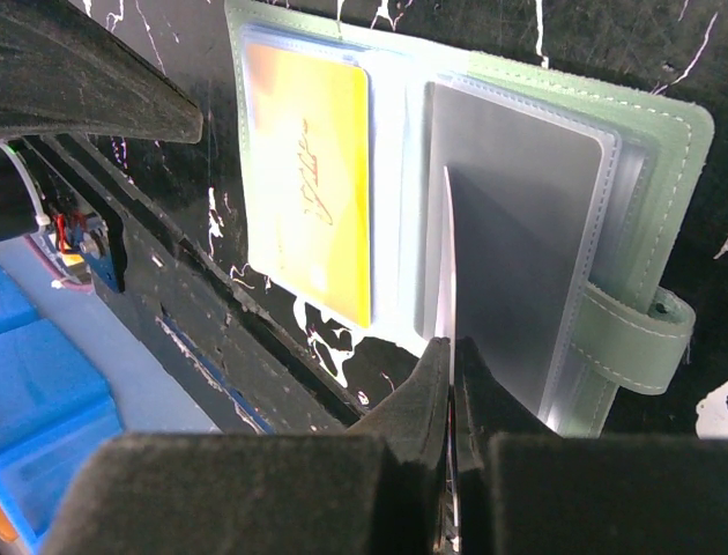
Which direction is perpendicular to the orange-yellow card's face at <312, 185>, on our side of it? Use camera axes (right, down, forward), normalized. (-0.71, 0.37, -0.61)
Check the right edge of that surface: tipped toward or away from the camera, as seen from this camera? Toward.
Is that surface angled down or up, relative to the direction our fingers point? Up.
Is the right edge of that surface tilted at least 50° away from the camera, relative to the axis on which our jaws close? No.
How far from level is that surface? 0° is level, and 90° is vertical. 1°.
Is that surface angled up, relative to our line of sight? No.
